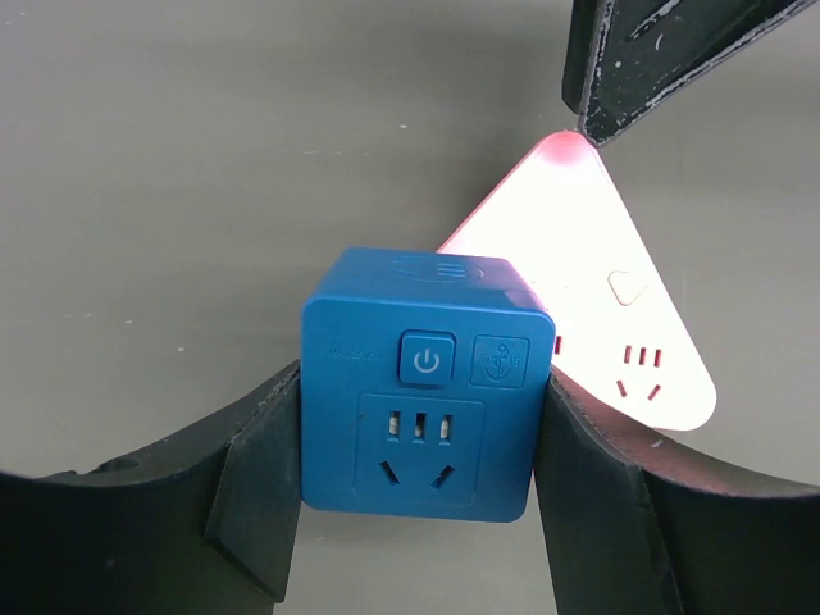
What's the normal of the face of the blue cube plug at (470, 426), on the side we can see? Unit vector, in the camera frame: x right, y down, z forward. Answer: [-0.03, 0.20, -0.98]
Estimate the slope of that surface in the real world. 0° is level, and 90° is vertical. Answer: 22 deg
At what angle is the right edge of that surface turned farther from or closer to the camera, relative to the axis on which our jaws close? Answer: 0 deg
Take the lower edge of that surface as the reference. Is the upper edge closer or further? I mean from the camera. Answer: closer
